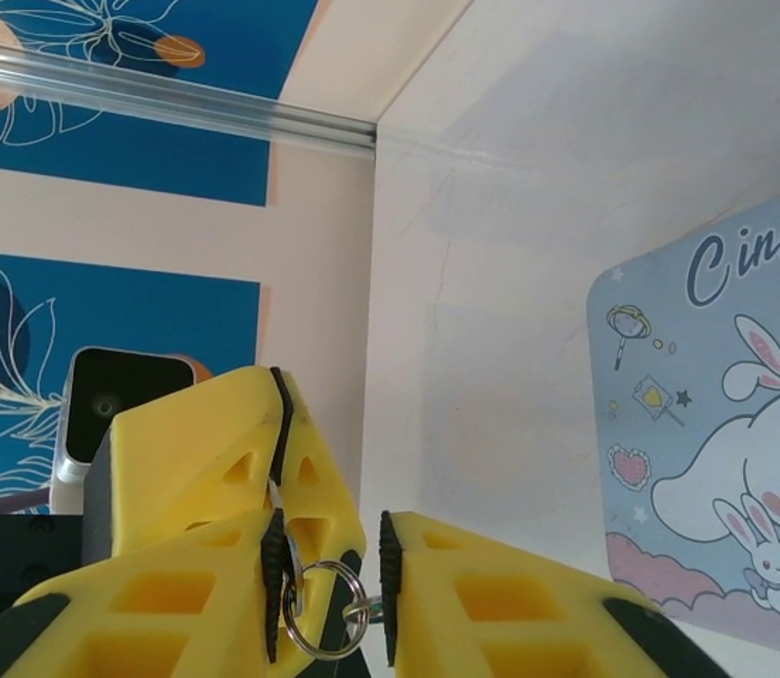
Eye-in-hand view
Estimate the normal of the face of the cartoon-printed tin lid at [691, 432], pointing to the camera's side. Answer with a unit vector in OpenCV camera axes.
(-0.92, -0.08, -0.39)
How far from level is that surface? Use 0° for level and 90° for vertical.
1 degree.
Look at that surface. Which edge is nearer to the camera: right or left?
Right.
